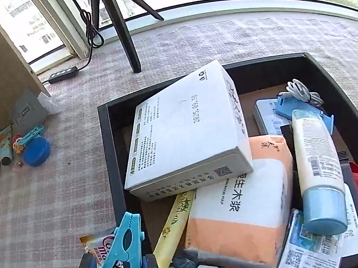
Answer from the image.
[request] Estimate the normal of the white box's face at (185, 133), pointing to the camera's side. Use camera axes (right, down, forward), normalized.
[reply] [-0.59, -0.54, -0.61]
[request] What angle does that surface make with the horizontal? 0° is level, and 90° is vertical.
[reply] 29°
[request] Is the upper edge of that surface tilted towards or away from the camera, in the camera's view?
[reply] away
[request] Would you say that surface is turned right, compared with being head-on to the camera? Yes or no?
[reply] no
